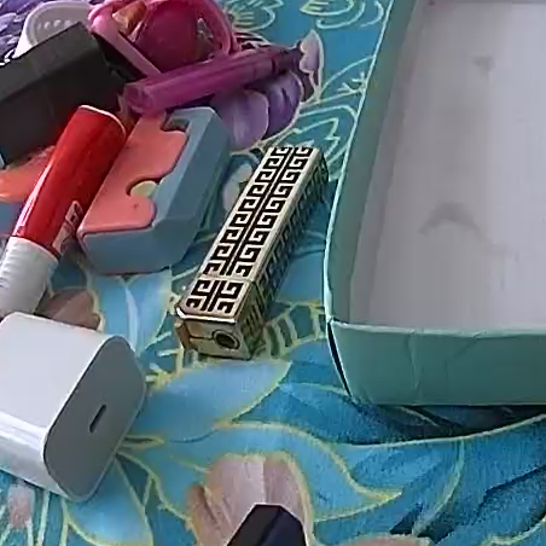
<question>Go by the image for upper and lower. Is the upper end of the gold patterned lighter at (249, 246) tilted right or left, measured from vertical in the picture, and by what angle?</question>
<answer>Right by 25°.</answer>
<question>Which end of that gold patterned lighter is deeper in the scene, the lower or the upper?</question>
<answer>Upper.</answer>
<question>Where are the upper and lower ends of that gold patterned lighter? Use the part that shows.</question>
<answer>(303, 140) and (201, 355)</answer>
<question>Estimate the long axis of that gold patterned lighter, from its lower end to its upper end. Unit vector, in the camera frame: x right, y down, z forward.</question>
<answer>x=0.30, y=-0.71, z=0.64</answer>
